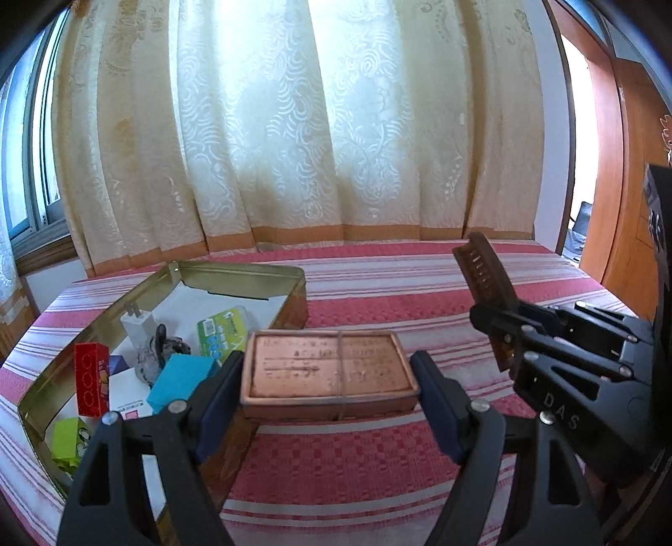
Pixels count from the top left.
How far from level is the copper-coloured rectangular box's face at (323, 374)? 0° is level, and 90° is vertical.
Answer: 8°
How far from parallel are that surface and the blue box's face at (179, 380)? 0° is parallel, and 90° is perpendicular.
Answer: 8°
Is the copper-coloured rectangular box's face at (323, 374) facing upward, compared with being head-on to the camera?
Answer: yes
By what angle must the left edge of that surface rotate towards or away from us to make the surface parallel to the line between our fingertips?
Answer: turn it away from us by 4°
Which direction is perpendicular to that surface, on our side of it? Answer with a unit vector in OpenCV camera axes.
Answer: [0.11, -0.85, -0.52]
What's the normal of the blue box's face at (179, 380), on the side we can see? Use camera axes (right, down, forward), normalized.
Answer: [-0.03, -0.88, -0.47]
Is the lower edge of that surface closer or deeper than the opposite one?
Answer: closer
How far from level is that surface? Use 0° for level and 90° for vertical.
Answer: 2°
